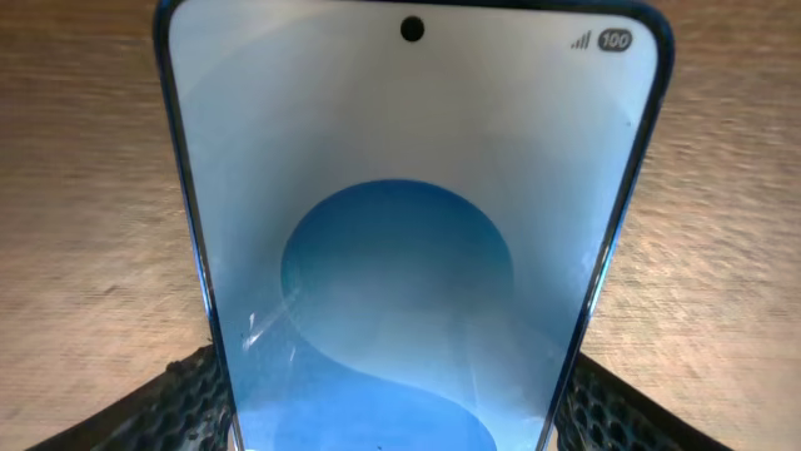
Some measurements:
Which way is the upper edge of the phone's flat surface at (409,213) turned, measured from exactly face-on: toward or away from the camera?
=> toward
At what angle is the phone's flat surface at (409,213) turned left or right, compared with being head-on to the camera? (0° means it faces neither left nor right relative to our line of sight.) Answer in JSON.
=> {"direction": "none", "degrees": 0}
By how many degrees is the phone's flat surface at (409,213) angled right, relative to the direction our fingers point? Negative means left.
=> -1
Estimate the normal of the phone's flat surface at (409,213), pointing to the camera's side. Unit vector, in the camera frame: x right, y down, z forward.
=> (-0.02, 0.41, -0.91)
